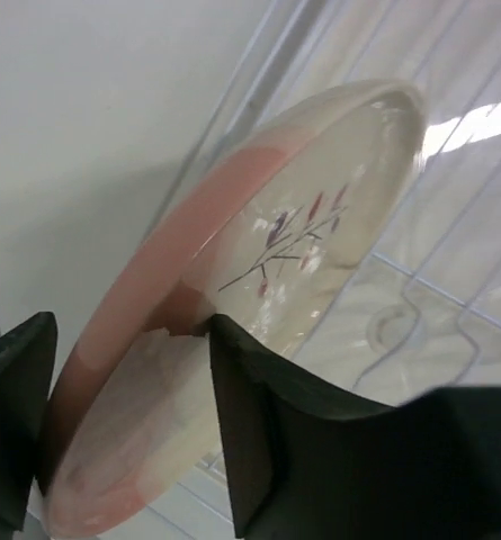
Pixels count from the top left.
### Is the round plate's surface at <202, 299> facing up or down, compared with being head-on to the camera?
down

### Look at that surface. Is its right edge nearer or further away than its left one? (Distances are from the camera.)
further away

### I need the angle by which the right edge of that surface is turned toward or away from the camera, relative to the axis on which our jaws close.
away from the camera by 45°

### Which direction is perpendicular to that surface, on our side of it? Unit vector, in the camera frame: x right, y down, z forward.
(0.79, 0.53, -0.30)

